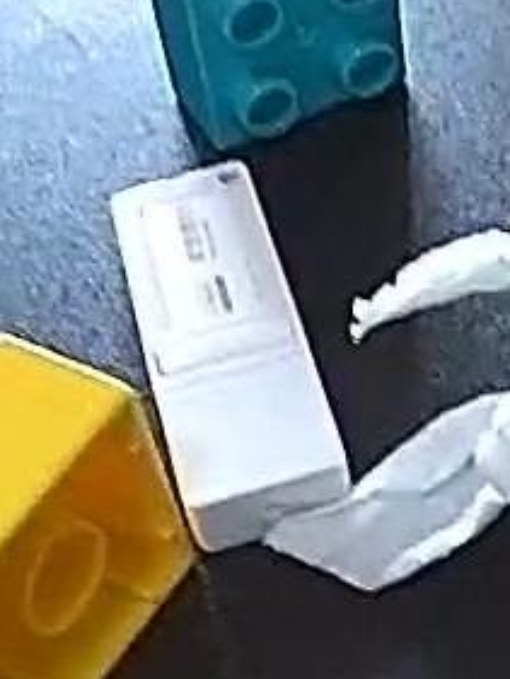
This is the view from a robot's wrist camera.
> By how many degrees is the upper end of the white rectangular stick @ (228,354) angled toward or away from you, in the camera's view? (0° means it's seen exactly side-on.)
away by 45 deg
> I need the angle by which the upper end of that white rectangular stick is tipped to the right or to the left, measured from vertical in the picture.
left by 15 deg
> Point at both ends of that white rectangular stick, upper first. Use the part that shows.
(178,172) and (279,536)
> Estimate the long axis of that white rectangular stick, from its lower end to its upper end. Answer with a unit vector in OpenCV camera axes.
(-0.20, -0.69, 0.69)
